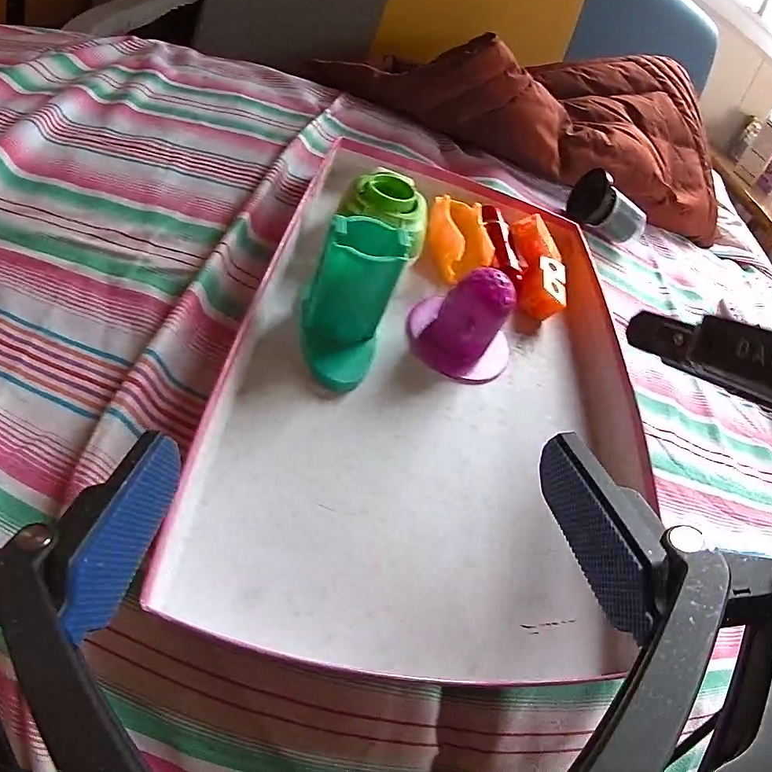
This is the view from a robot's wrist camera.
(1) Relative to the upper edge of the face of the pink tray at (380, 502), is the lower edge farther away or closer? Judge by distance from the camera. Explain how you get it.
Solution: Normal (right, down, forward): (0.31, -0.55, -0.77)
Result: Closer.
